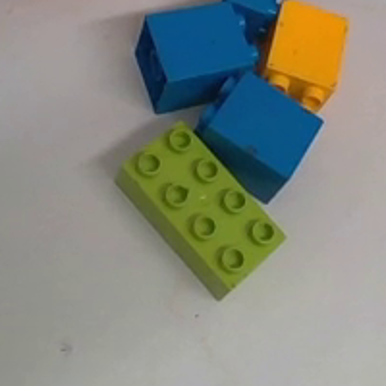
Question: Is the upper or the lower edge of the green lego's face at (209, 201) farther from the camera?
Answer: upper

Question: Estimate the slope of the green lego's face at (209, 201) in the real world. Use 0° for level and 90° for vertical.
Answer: 5°

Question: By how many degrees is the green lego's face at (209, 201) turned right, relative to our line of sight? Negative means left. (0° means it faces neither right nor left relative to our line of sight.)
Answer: 9

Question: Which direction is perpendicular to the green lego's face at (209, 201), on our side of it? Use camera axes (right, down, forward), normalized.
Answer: [0.14, -0.27, -0.95]

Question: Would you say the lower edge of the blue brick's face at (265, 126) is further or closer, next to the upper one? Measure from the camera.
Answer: closer

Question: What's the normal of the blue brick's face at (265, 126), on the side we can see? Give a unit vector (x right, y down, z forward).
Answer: [0.15, -0.32, -0.94]

